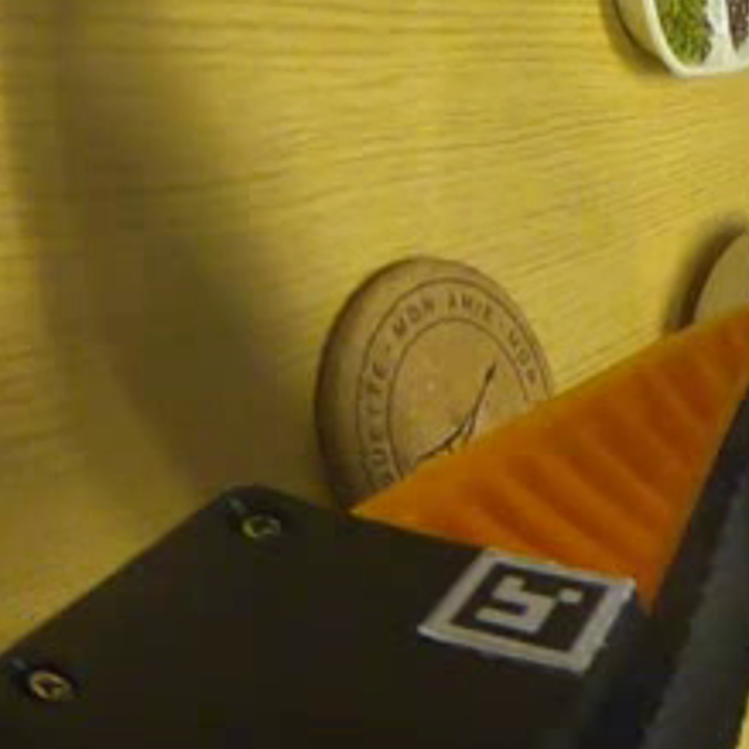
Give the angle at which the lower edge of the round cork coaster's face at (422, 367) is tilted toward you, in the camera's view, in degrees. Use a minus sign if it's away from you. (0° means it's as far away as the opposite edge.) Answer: 6
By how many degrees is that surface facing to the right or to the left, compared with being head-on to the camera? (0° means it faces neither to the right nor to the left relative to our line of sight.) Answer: To the right by 53°.
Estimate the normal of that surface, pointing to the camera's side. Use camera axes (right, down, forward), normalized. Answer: (0.77, -0.05, -0.64)
